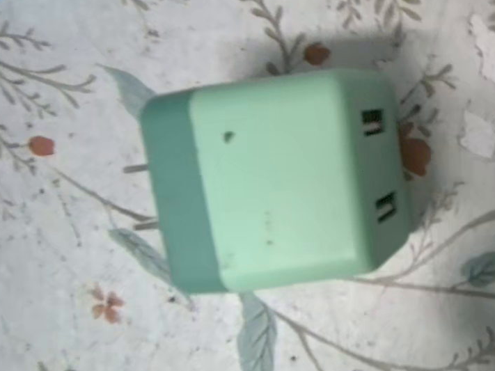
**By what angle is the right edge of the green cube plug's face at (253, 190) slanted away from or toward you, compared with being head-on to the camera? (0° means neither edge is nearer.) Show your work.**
Normal (right, down, forward): (-0.57, 0.21, -0.80)
Result: Toward by 35 degrees

